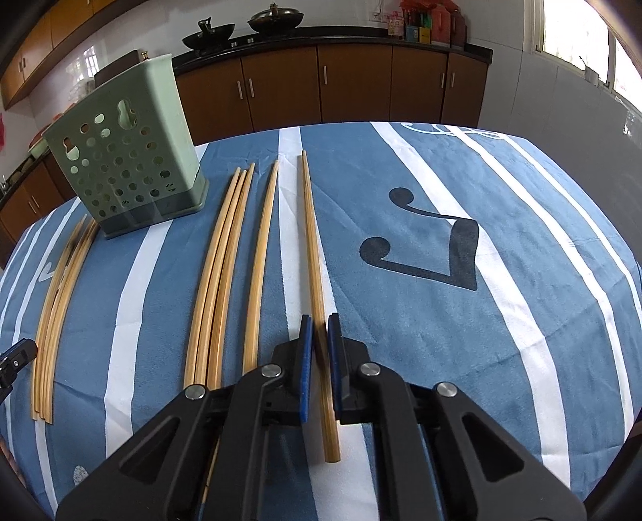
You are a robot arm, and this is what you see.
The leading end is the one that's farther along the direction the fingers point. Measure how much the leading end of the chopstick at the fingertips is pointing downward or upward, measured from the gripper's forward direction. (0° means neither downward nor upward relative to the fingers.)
Upward by 36°
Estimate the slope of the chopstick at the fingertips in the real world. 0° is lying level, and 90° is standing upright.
0°
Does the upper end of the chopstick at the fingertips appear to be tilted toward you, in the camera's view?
No
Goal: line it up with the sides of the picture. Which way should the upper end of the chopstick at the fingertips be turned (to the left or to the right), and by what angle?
Turn it to the right by 5°
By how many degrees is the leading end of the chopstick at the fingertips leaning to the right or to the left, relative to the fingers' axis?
To the left by 6°
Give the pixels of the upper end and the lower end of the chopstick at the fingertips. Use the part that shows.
[304, 150] and [333, 462]
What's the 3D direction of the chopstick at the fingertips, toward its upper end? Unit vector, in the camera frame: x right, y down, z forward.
[-0.09, -0.77, 0.63]
